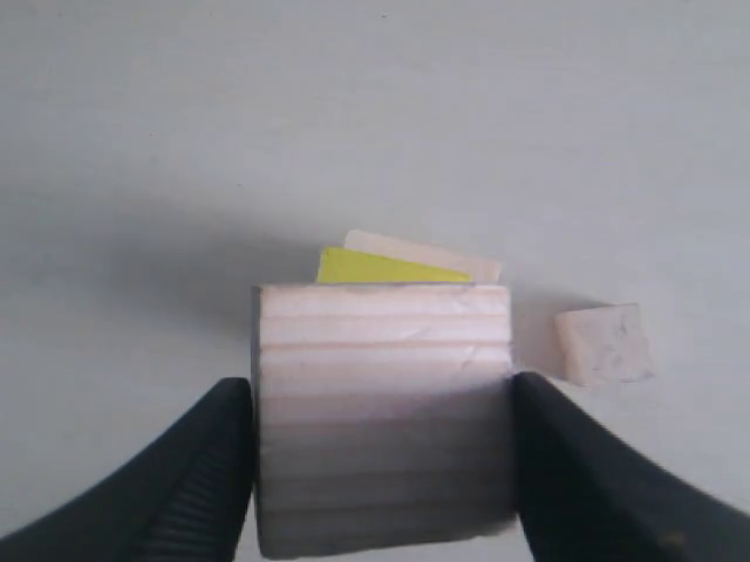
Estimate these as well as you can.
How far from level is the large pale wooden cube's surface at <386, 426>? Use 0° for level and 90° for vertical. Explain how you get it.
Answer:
Normal (right, down, forward): x=0.19, y=-0.08, z=-0.98
Up: x=-0.16, y=-0.09, z=-0.98
Result: 20 degrees
